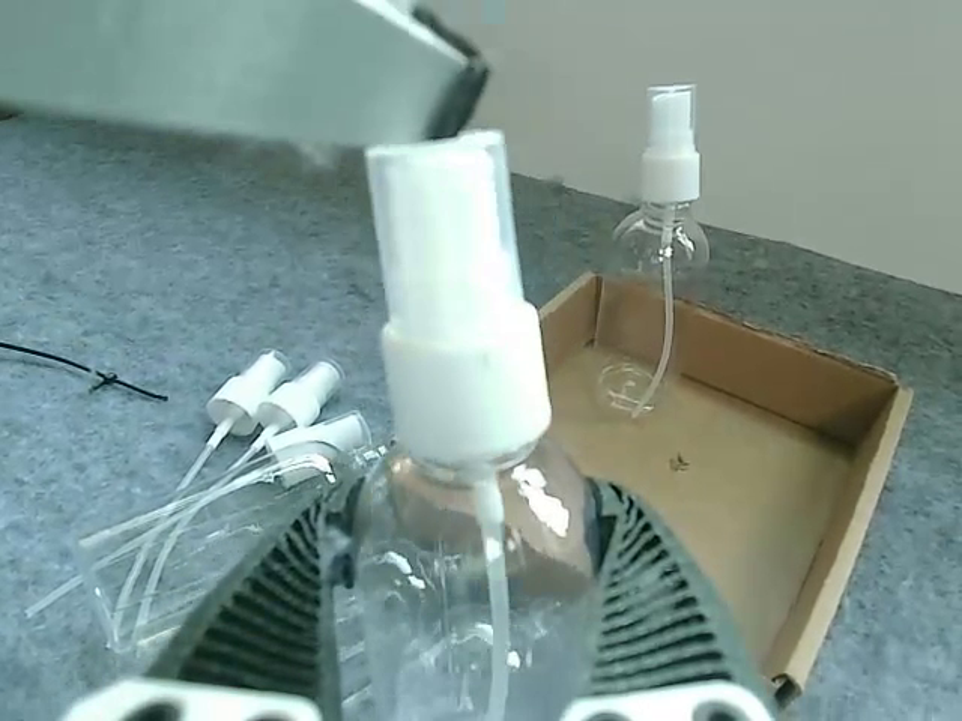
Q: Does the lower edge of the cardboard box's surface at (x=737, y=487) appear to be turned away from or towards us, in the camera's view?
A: towards us
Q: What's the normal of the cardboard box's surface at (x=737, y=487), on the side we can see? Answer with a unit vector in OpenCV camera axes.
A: x=-0.01, y=-0.76, z=-0.65
